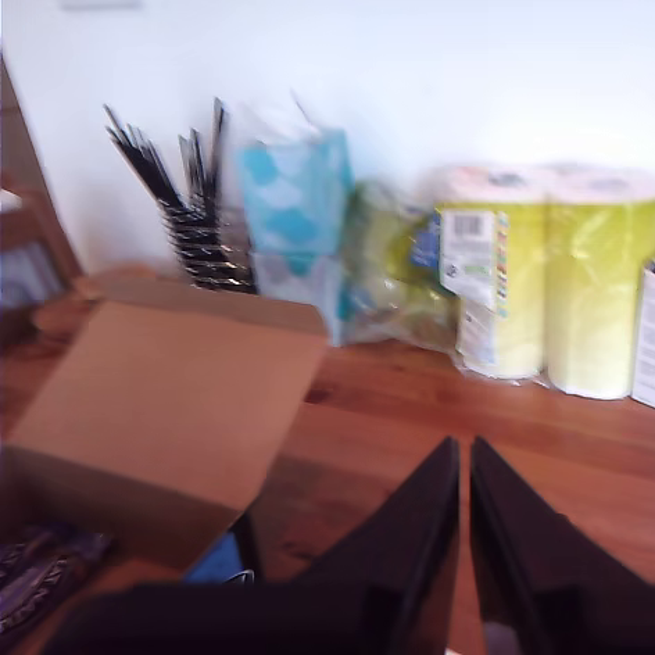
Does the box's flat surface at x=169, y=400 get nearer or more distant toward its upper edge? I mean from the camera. more distant
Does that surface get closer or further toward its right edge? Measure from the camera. closer
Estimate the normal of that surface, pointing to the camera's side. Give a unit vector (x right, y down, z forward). (-0.36, -0.59, -0.72)
